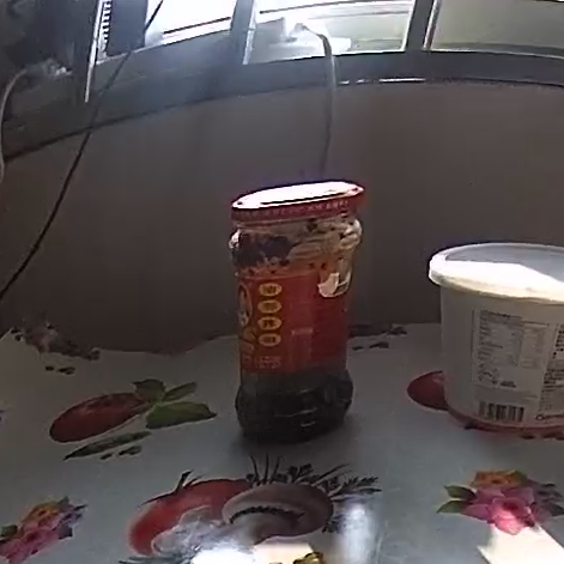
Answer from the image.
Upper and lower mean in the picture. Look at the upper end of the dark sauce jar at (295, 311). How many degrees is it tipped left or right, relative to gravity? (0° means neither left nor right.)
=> 1° right.
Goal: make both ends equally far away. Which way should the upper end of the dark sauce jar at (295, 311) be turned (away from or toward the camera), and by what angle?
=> Turn it 17° away from the camera.
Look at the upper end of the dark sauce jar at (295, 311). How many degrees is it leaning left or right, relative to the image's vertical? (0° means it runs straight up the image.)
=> 2° right.
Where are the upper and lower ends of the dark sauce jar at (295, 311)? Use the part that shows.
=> (304, 182) and (295, 442)
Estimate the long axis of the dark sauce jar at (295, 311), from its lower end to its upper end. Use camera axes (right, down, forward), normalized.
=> (-0.04, -0.97, -0.25)
